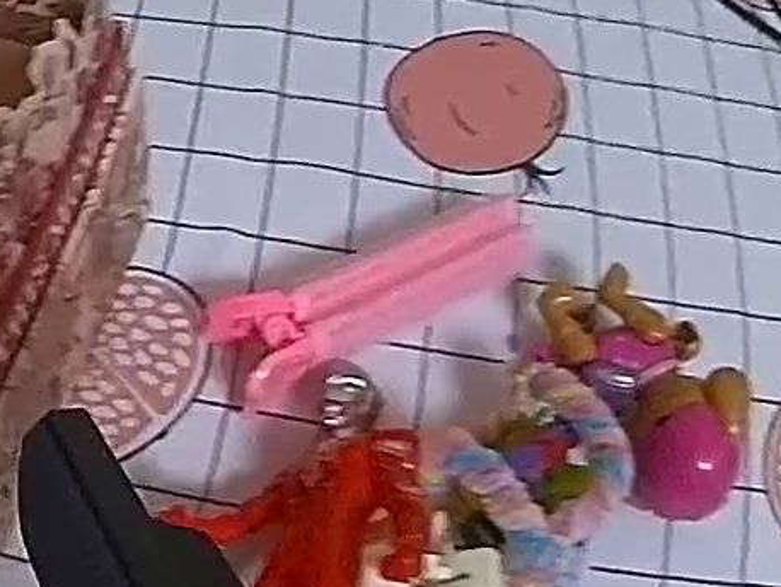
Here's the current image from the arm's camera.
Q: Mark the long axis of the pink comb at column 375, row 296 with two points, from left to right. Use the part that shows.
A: column 219, row 365 and column 527, row 220
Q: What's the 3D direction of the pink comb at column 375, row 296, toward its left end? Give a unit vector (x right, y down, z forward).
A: [-0.85, 0.36, -0.38]
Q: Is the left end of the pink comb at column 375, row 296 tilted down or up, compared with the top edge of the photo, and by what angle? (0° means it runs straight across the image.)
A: 25 degrees down
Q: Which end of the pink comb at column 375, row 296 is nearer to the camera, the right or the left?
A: Left
